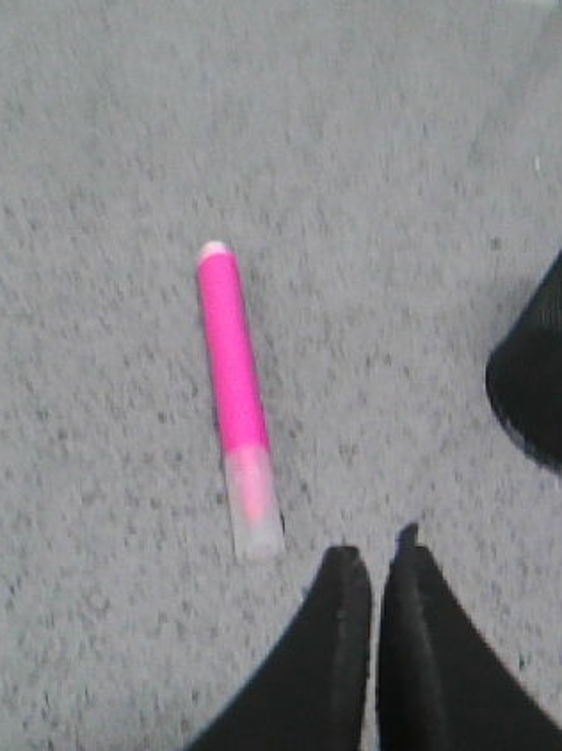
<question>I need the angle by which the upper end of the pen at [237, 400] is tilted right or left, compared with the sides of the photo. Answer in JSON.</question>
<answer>{"direction": "left", "degrees": 9}</answer>
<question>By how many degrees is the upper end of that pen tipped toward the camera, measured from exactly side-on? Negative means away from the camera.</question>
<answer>-35</answer>
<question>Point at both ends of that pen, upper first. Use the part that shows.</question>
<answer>[213, 242] and [262, 559]</answer>
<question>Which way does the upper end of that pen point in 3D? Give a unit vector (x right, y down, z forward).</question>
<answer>(-0.16, -0.80, 0.58)</answer>
